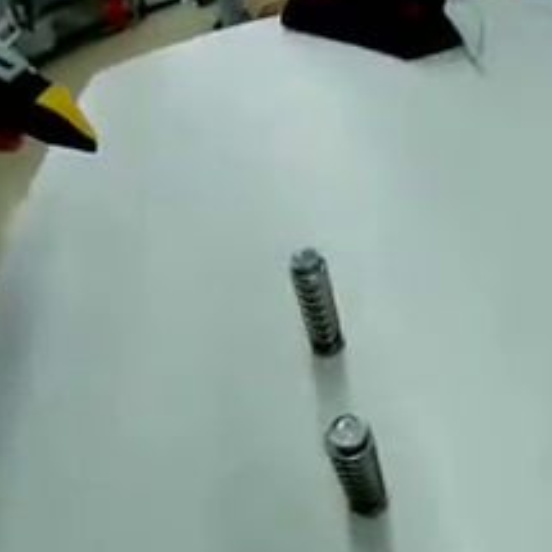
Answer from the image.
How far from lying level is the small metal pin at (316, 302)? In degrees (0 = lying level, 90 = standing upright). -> 90 degrees
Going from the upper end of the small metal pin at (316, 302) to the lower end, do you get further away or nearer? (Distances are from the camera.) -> Further away
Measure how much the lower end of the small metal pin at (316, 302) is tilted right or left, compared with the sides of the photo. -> Right by 15 degrees
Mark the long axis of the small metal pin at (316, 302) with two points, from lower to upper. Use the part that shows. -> (331, 355) and (302, 249)
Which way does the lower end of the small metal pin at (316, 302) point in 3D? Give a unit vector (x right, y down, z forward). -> (0.24, 0.70, 0.68)
